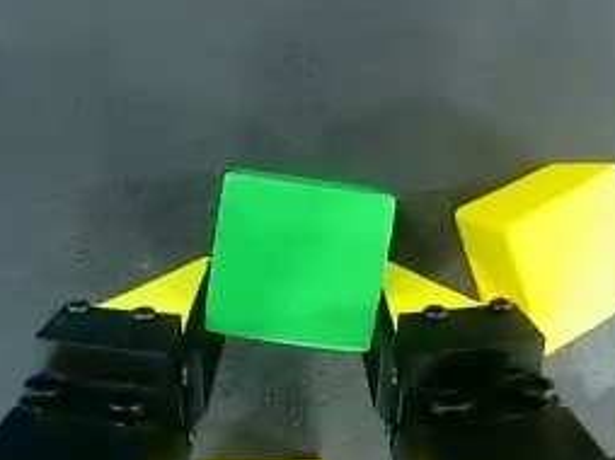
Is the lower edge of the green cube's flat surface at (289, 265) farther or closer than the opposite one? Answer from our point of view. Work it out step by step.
Normal (right, down, forward): (0.04, 0.21, -0.98)
Result: farther
